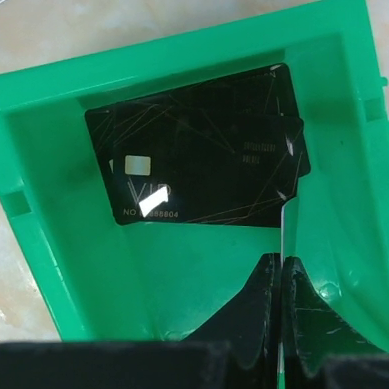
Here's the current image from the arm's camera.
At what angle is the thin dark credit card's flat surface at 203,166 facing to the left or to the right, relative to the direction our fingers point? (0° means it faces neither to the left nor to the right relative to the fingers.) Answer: to the right by 13 degrees
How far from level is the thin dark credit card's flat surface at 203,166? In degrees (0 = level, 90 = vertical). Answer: 7 degrees
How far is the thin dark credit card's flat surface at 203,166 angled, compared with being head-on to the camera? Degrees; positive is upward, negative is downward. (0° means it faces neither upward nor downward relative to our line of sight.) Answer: -14
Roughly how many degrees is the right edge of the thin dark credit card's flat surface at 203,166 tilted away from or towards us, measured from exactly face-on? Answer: away from us by 2 degrees
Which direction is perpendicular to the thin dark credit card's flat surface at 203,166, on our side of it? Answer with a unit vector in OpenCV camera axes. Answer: [0.01, 0.30, -0.95]
